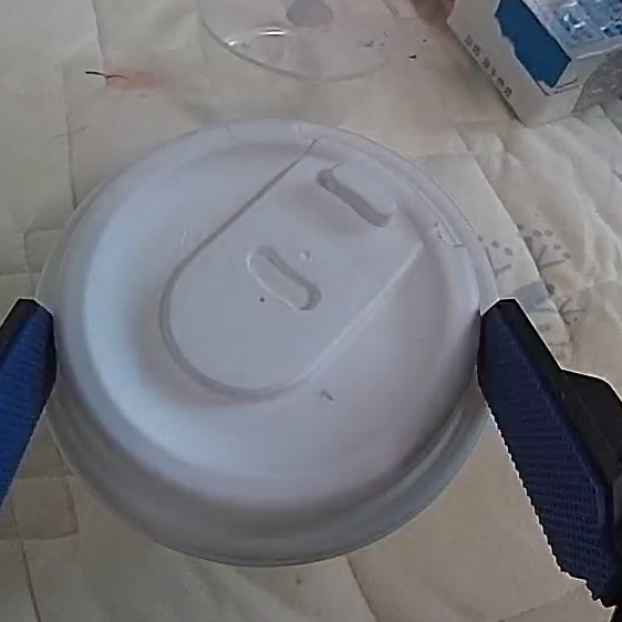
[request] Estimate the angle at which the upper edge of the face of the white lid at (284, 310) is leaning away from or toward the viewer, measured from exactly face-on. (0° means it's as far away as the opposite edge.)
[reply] away by 19°
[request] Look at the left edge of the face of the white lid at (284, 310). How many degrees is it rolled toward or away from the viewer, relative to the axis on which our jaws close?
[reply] toward by 1°
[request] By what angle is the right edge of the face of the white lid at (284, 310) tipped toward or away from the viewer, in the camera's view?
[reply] away by 3°
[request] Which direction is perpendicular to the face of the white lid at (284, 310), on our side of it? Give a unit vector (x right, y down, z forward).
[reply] [0.09, -0.33, -0.94]
